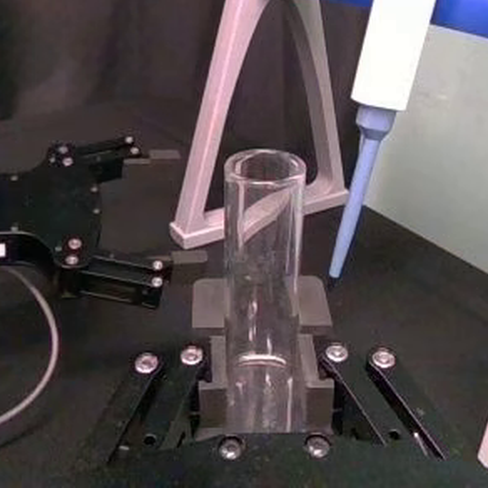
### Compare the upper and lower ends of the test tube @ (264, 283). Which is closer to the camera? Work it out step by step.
Ends: upper (264, 149); lower (265, 433)
Axis, lower to upper (right, down, forward): (-0.01, -0.90, -0.44)
Result: upper

